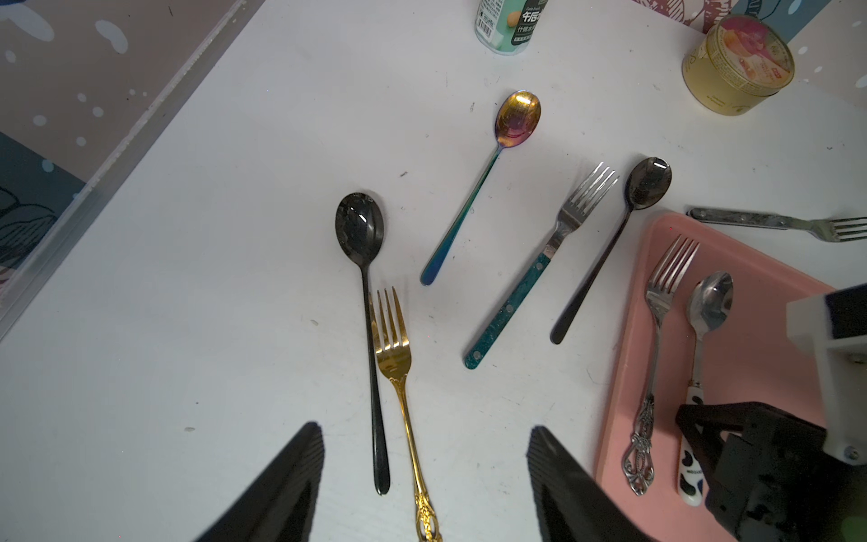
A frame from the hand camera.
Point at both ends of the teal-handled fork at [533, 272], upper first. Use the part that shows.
[607, 164] and [467, 368]
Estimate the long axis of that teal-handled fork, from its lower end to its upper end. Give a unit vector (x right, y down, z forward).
x=0.63, y=-0.70, z=0.34
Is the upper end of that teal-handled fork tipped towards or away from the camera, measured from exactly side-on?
Away
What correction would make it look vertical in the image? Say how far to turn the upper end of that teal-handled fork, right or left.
Turn it left by 35 degrees
